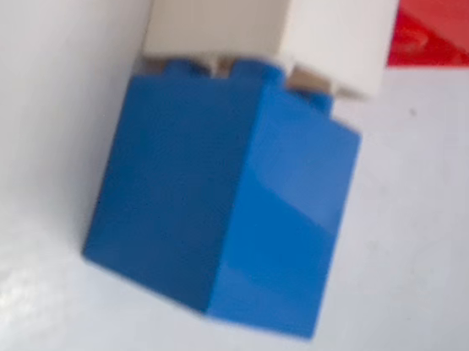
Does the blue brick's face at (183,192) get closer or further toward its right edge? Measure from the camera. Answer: closer
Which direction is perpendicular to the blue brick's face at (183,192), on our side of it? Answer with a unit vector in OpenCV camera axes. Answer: x=-0.47, y=-0.18, z=-0.87
